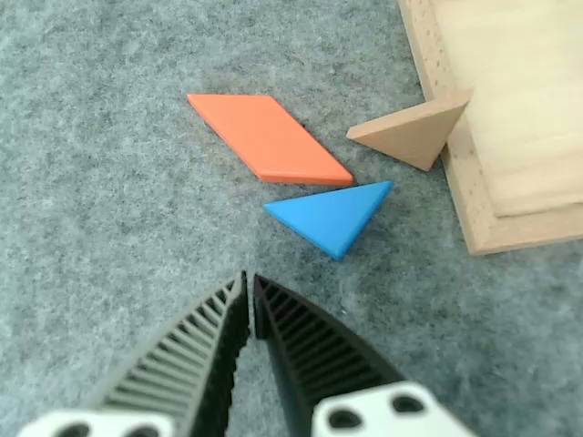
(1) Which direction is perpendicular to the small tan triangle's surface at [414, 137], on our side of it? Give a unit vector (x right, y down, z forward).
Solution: [-0.18, 0.86, -0.48]
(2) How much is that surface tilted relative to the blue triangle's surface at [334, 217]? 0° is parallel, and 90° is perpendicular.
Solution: 77°.
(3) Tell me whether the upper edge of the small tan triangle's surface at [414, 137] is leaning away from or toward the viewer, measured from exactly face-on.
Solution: Toward.
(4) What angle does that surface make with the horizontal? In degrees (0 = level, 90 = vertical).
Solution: 75°.
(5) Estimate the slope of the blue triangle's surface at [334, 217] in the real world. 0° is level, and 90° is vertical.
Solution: 3°.
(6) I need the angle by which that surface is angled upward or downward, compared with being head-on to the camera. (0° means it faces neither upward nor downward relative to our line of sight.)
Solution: 17° up.
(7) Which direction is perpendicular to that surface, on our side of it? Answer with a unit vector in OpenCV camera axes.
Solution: [-0.11, -0.30, -0.95]
